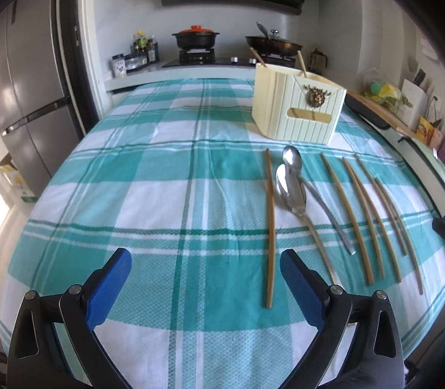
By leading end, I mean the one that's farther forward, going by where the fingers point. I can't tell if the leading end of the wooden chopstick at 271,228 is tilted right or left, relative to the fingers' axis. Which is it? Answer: Right.
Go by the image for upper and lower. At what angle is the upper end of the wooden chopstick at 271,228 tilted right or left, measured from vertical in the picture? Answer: Left by 1 degree.
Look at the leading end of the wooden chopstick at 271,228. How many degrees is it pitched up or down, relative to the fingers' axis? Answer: Up by 33 degrees.
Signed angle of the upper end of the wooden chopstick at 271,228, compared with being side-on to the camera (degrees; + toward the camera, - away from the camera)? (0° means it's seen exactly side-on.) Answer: -42
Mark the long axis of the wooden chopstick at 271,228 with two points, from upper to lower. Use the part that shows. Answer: 266,148 and 268,308
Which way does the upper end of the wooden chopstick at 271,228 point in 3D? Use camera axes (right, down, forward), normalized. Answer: (0.14, -0.71, 0.69)
